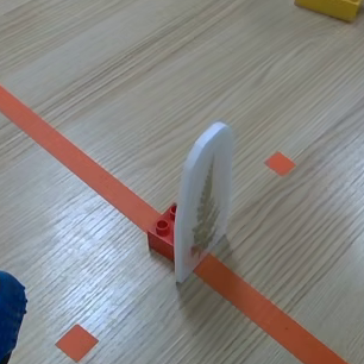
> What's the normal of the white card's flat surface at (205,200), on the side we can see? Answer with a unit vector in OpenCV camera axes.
x=0.82, y=0.39, z=-0.42
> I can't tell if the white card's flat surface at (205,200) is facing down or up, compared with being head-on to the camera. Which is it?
down
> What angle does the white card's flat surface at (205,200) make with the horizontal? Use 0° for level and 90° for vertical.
84 degrees
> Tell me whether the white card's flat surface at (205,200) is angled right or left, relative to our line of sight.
right
